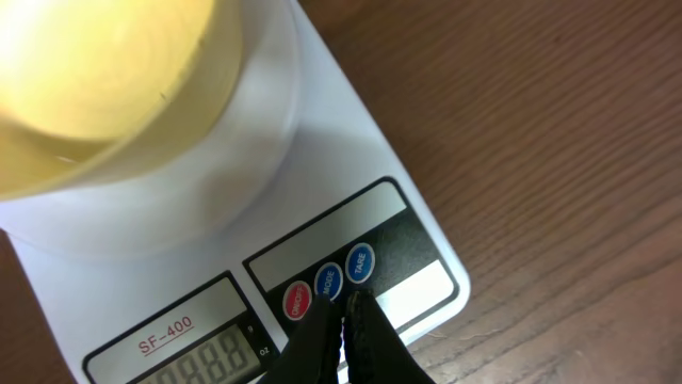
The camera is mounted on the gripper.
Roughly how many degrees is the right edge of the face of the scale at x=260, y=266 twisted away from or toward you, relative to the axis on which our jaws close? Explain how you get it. Normal (right, down, forward): (0.00, -0.05, -1.00)
Line between the fingertips: (1.00, 0.01, -0.01)
Result: 0 deg
